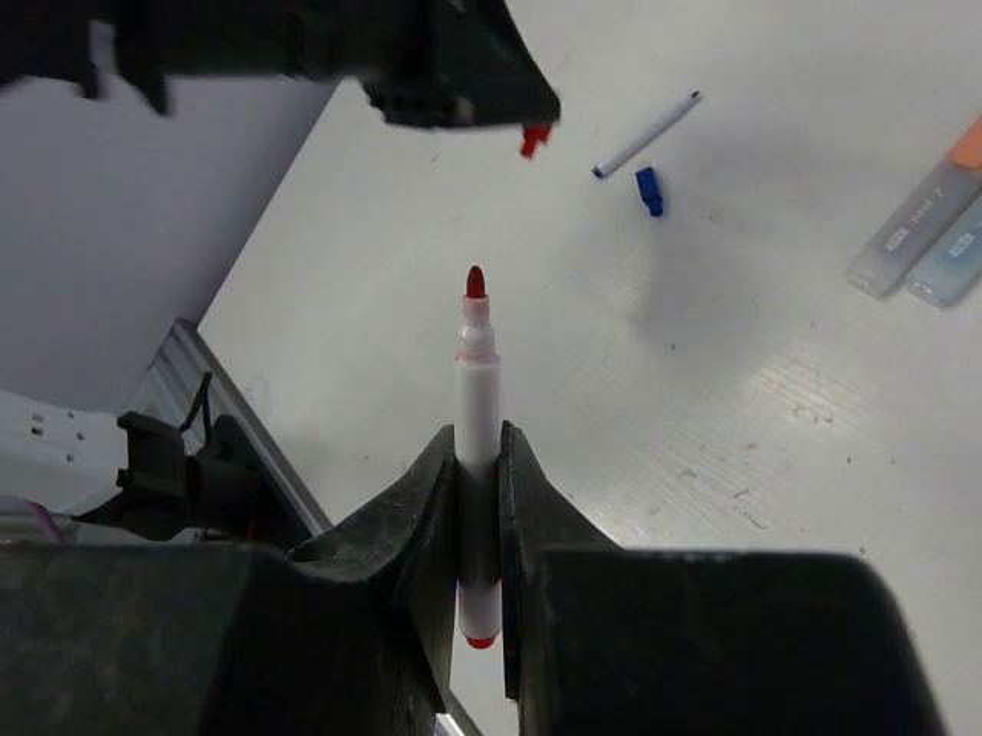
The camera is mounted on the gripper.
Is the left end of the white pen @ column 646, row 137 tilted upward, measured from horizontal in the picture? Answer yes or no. no
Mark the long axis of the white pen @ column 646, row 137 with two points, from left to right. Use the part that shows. column 596, row 178 and column 701, row 94
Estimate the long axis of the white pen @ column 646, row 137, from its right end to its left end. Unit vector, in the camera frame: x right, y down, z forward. x=-0.76, y=0.56, z=0.34
